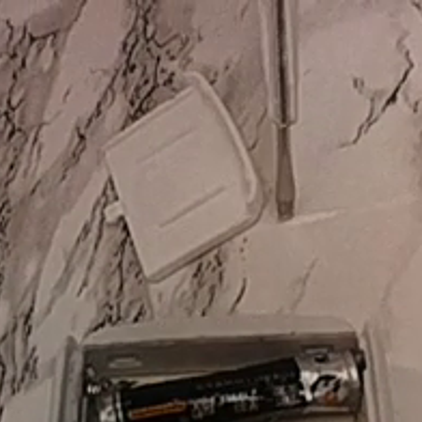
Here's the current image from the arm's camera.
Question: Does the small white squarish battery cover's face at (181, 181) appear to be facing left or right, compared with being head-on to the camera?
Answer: left

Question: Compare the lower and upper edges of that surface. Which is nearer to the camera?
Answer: lower

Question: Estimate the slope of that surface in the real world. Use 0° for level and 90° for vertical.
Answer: 1 degree

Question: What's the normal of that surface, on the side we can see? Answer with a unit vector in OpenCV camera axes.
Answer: [-0.47, -0.45, -0.76]

